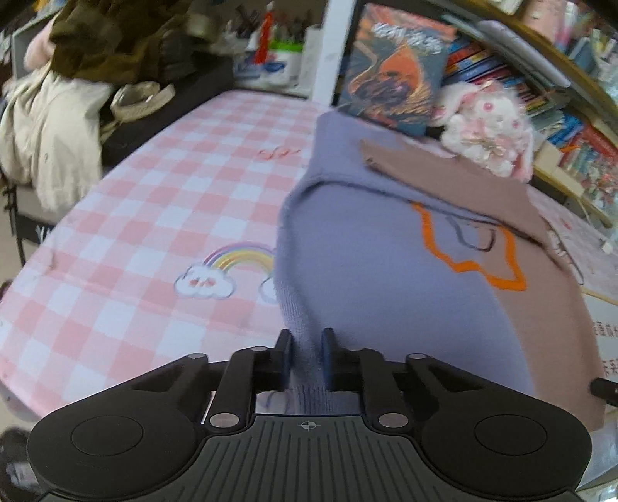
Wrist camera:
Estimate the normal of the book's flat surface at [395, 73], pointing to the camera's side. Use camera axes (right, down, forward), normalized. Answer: (-0.34, 0.41, -0.85)
